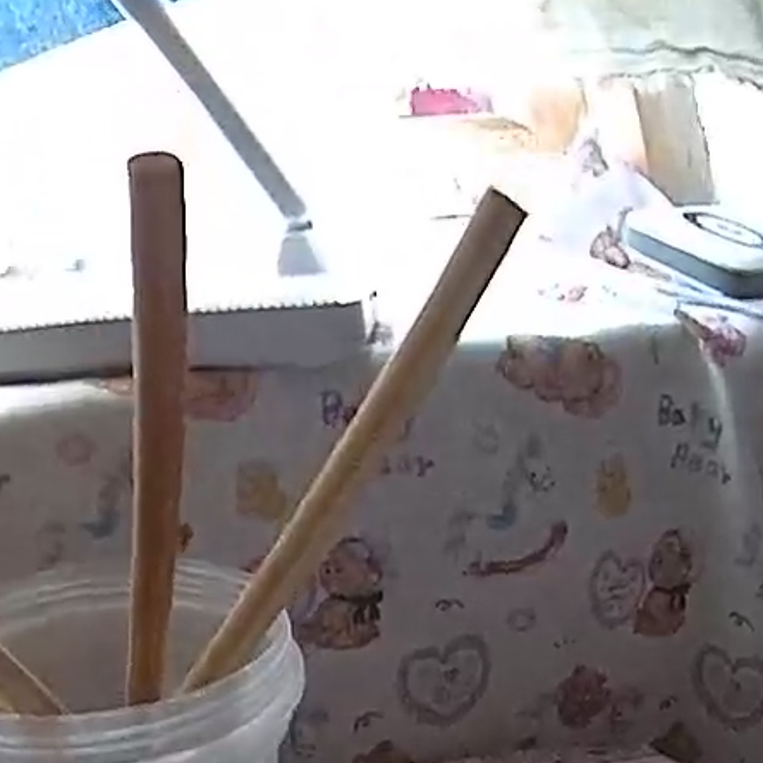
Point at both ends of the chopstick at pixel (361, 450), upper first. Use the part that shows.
(507, 197) and (193, 695)
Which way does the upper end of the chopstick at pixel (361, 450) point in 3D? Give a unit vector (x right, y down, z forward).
(0.52, -0.79, -0.33)
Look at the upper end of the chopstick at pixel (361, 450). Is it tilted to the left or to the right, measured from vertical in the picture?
To the right.
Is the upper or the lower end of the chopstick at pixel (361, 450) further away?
The lower end.
